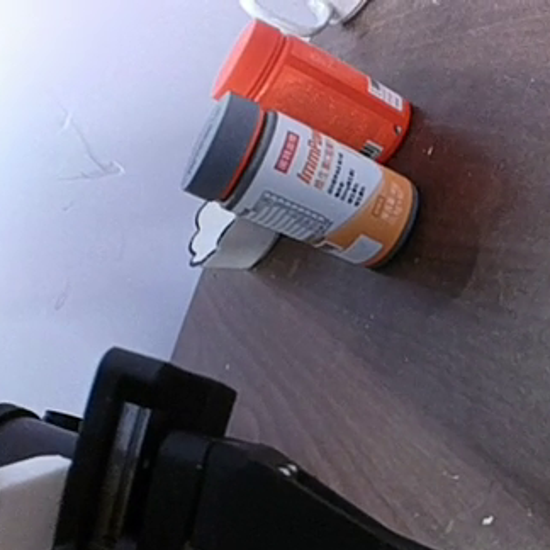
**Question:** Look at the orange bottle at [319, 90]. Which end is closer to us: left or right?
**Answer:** the left end

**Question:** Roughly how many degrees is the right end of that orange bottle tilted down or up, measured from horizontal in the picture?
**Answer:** 29° down

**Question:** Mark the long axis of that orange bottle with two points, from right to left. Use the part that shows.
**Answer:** [403, 139] and [234, 45]

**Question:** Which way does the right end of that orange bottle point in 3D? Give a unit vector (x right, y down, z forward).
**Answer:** [0.87, 0.35, 0.34]

